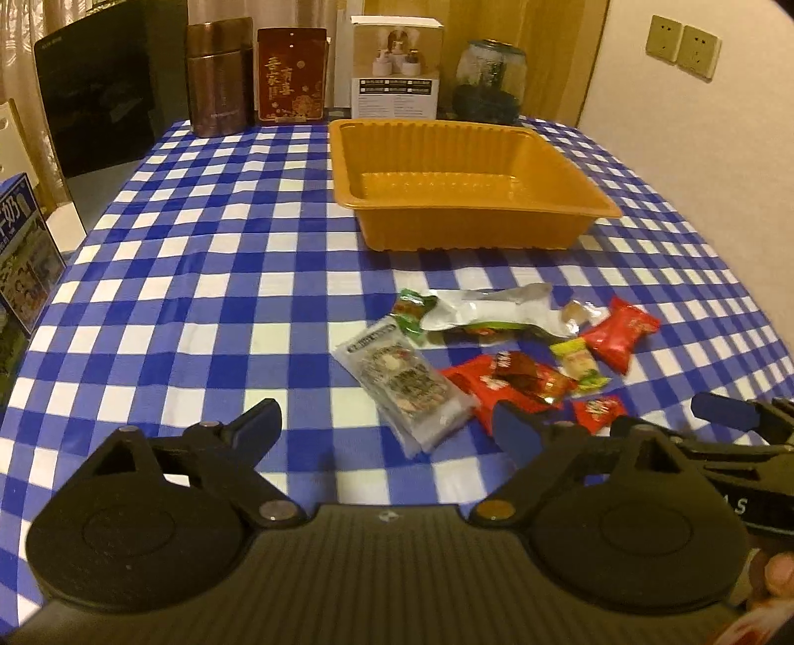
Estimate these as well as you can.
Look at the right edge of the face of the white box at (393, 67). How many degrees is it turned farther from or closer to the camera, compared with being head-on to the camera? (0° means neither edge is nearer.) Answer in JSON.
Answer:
{"direction": "farther", "degrees": 8}
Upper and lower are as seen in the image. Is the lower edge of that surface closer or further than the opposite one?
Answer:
further
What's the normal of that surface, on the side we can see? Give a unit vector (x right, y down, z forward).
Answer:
[0.13, 0.76, -0.63]
